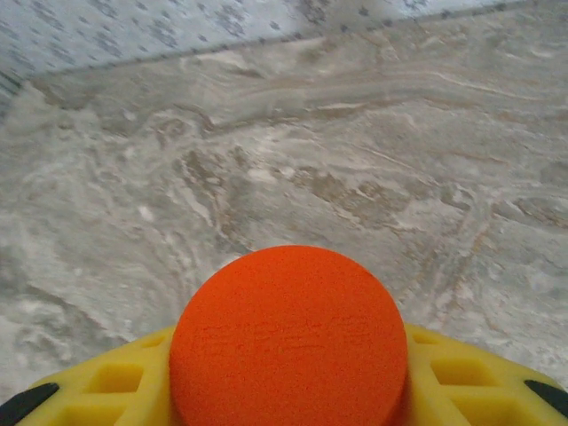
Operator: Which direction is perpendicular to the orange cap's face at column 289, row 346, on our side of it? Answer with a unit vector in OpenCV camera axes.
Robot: [-0.09, -0.64, -0.76]
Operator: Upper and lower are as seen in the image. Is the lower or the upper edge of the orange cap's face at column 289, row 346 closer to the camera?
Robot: Lower.
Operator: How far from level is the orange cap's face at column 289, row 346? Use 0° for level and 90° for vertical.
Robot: 22 deg.
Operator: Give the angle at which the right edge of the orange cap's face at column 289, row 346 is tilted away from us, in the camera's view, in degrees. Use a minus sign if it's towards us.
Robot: -4
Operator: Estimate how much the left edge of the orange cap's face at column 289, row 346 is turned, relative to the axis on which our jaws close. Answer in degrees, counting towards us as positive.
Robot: -4
